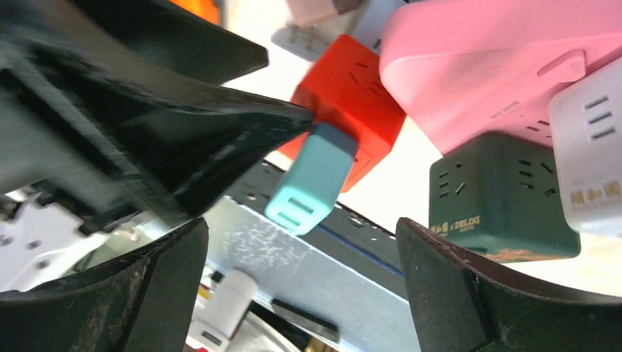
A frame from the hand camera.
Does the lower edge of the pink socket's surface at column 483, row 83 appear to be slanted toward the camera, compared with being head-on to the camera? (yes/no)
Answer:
No
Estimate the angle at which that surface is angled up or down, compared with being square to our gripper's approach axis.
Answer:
20 degrees down
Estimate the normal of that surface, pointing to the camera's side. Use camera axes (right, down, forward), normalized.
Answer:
x=-0.22, y=0.91, z=-0.35
